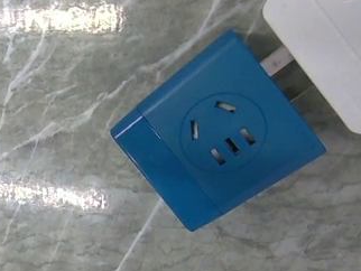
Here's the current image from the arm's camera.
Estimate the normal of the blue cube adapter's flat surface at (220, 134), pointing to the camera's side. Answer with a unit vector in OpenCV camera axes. x=-0.06, y=0.19, z=-0.98
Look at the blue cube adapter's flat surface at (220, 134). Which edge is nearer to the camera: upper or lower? Upper
